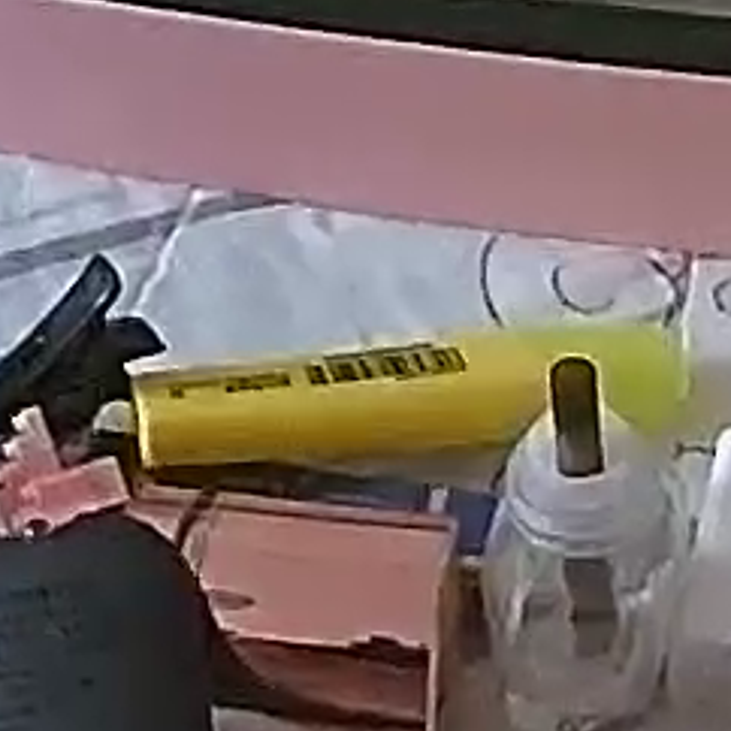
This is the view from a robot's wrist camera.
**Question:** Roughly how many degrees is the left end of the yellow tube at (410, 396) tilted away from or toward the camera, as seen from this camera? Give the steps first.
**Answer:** Ends: left (132, 429); right (686, 351)
Axis, right to left (right, down, forward): (-0.98, 0.14, -0.17)
Result: Toward by 11°.

